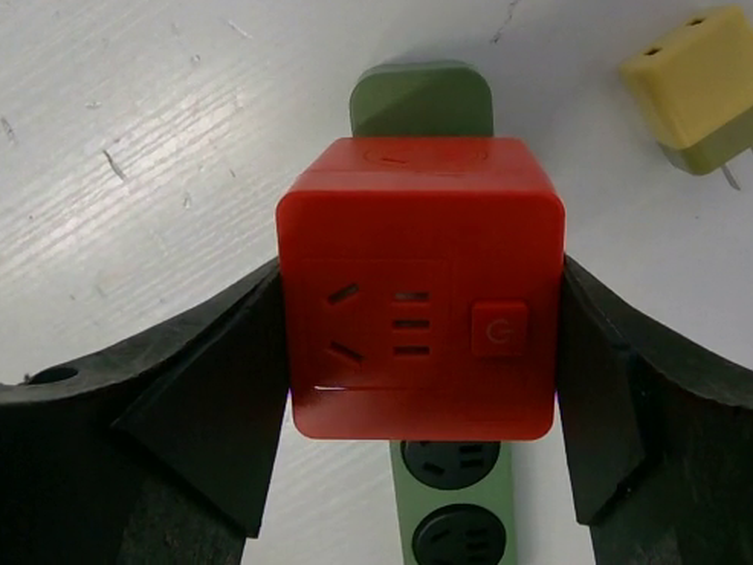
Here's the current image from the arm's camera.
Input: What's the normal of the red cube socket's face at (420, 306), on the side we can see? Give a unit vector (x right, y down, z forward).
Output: x=-0.11, y=0.39, z=-0.91
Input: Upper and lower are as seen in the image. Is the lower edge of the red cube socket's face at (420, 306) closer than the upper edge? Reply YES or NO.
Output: NO
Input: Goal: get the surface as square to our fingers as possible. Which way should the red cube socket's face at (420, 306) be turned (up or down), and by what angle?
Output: Turn it 35 degrees down.
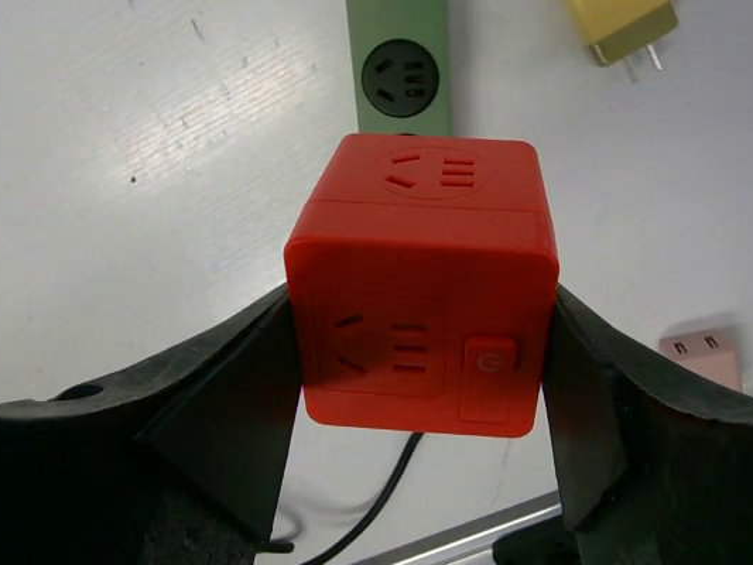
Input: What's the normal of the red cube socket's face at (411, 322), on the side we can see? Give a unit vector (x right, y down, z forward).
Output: x=-0.19, y=0.49, z=-0.85
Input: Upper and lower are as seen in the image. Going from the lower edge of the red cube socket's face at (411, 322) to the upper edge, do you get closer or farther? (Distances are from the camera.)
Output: Closer.
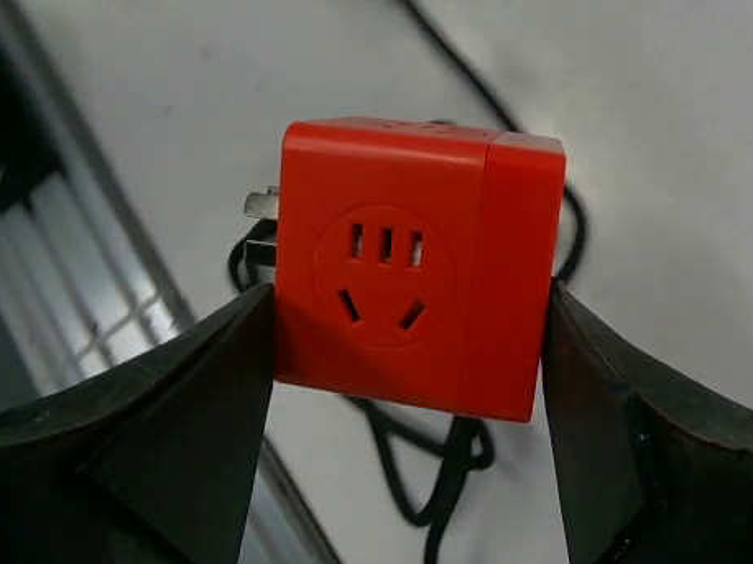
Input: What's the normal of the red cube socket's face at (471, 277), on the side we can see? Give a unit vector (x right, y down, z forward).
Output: x=-0.24, y=0.24, z=-0.94
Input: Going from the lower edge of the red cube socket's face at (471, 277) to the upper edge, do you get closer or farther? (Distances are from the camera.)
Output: Closer.
